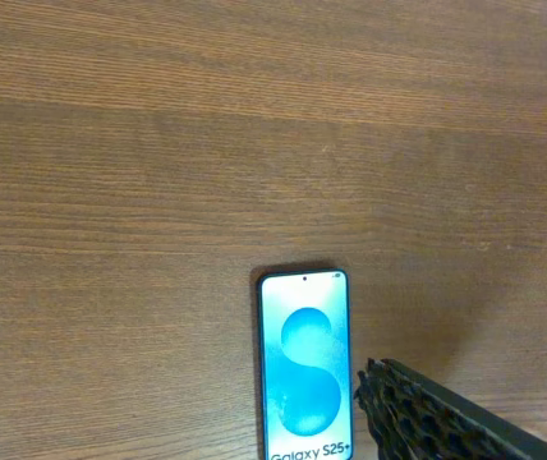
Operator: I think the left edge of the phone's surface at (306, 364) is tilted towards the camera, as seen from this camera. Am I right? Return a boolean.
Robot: True
